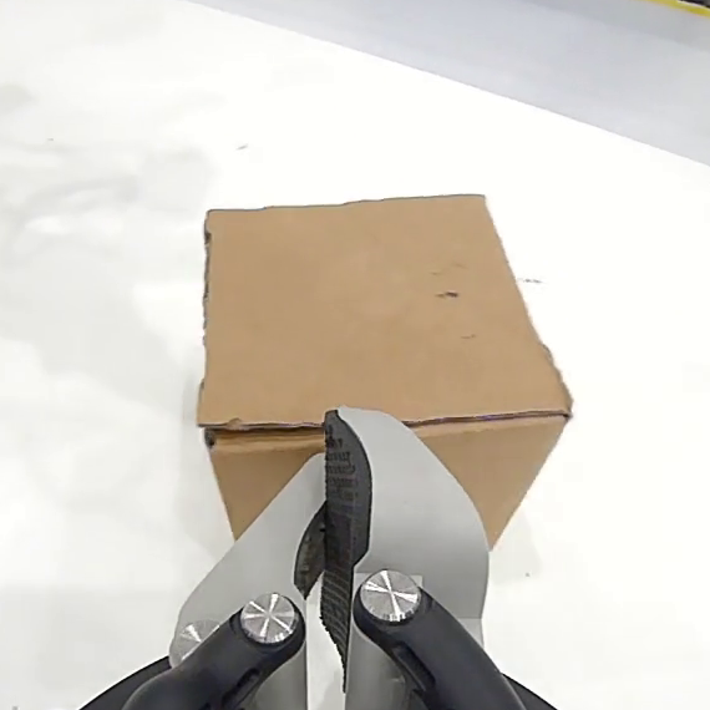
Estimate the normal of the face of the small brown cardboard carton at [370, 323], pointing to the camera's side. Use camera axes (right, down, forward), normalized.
x=-0.01, y=-0.68, z=-0.73
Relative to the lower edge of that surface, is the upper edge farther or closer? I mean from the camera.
farther
